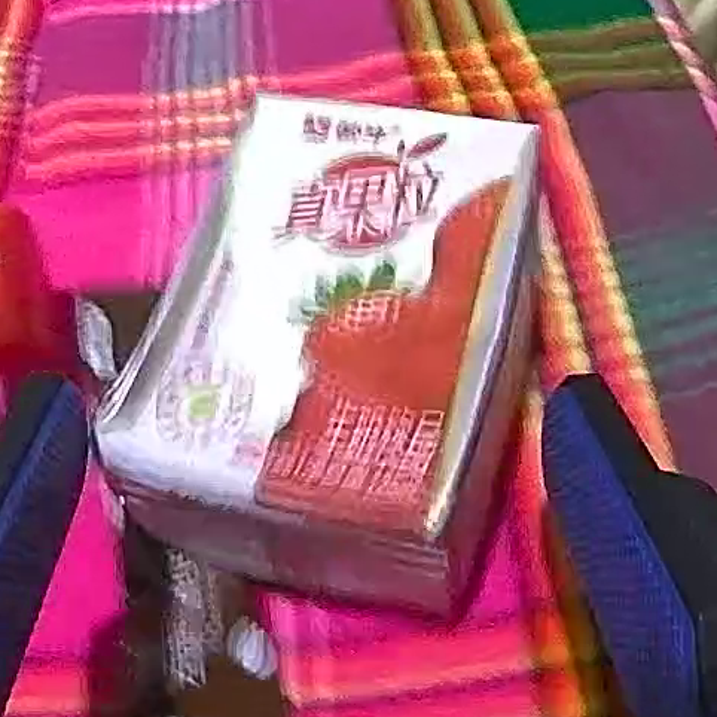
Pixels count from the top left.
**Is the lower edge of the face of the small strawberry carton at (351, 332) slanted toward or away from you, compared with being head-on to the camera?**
toward

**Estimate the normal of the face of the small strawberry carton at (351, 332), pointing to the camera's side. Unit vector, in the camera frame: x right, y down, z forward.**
[-0.04, -0.48, -0.87]

